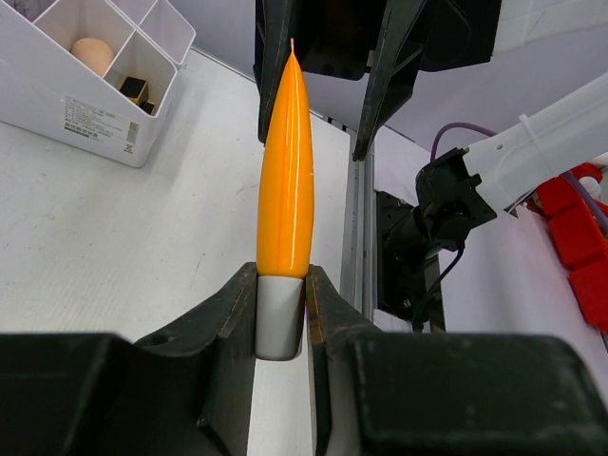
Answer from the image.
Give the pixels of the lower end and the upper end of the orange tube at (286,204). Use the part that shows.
(277,360) and (295,39)
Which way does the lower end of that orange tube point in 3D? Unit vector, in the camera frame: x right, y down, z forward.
(-0.04, 0.97, -0.23)
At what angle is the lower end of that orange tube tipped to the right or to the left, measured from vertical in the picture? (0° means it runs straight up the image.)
3 degrees left
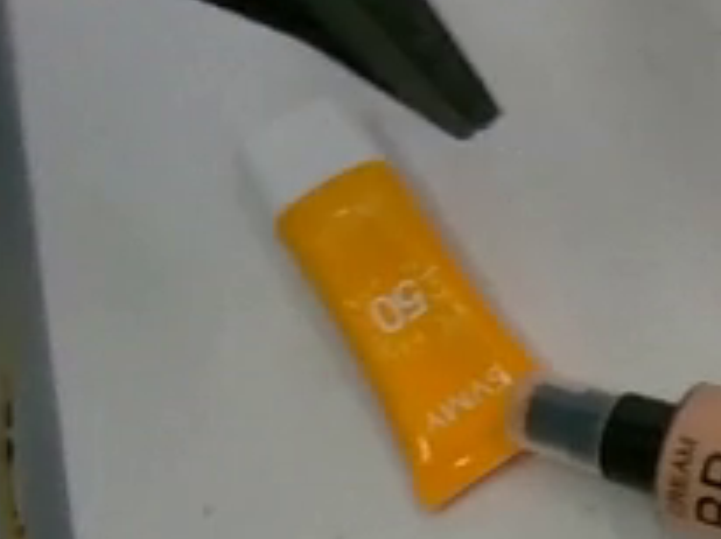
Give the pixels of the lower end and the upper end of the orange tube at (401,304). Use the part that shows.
(499,478) and (293,112)
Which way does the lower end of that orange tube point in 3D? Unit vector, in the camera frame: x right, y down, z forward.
(0.38, 0.73, -0.56)
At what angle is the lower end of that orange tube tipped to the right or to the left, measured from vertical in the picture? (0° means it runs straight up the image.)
29 degrees right
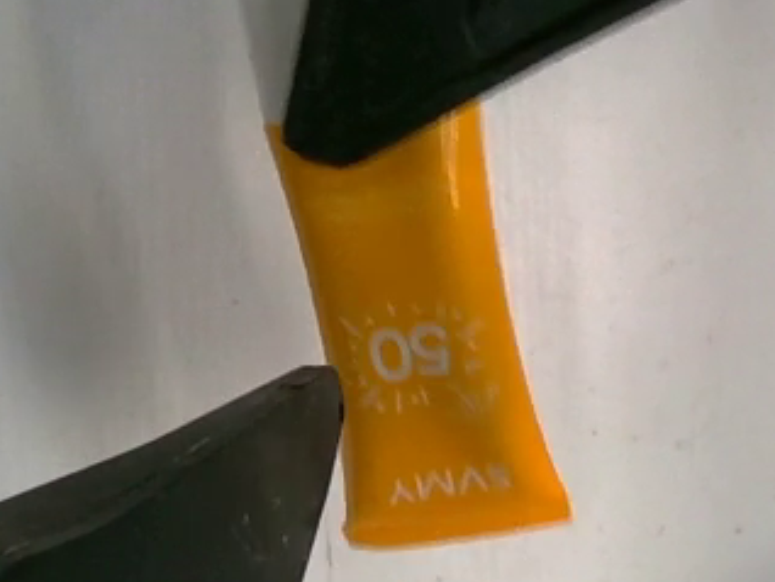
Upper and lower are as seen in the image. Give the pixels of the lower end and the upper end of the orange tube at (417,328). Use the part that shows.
(463,548) and (372,107)
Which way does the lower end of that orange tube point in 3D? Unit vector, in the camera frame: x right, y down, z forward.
(0.19, 0.90, 0.38)
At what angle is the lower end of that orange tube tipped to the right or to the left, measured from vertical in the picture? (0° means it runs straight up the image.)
12 degrees right
